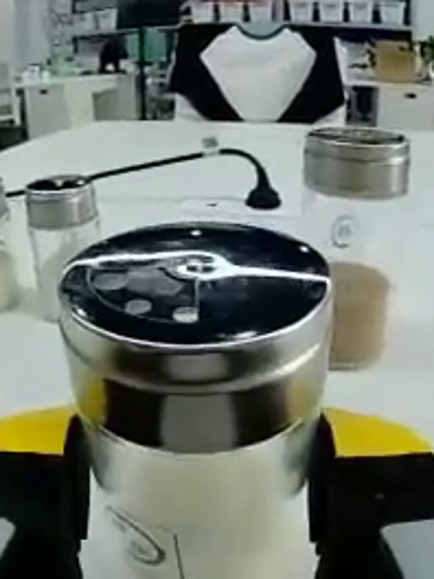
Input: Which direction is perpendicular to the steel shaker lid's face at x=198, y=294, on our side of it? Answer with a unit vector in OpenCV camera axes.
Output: (-0.01, -0.82, -0.58)
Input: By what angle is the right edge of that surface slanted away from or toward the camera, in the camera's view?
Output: 2 degrees toward the camera
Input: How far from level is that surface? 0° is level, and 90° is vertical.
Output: 6 degrees
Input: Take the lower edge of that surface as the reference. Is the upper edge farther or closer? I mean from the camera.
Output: Farther
